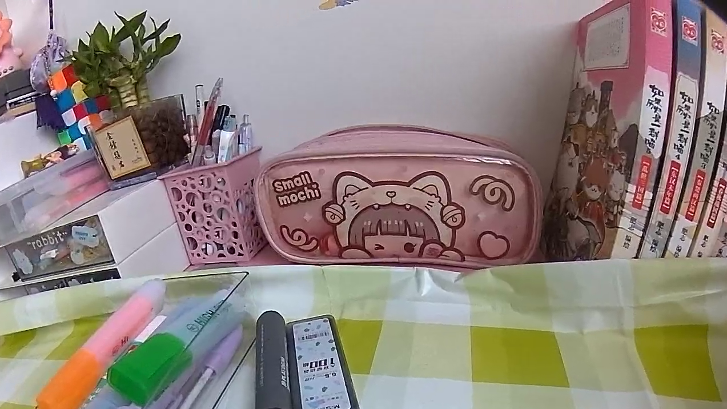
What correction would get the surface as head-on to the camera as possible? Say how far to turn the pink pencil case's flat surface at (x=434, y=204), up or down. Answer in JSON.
{"turn": "up", "degrees": 13}

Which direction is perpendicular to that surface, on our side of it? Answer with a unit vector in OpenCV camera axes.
(-0.11, 0.23, -0.97)

